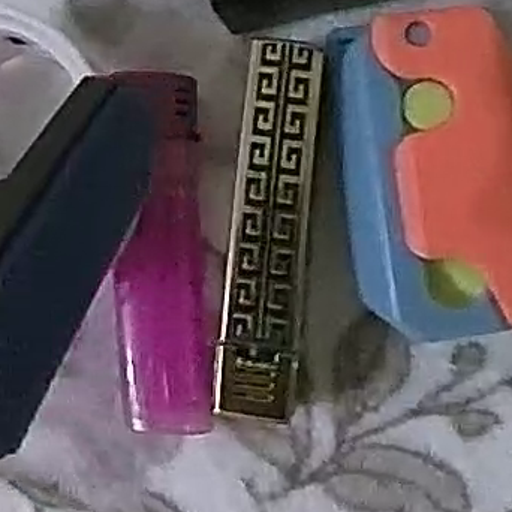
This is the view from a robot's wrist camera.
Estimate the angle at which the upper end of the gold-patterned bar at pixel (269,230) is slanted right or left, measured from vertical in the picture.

right by 5 deg

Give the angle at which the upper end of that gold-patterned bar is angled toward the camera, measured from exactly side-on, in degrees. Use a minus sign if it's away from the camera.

0

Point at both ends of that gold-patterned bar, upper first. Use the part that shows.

(290,40) and (254,419)

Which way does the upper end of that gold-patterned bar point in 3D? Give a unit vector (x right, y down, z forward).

x=0.11, y=-0.99, z=-0.03

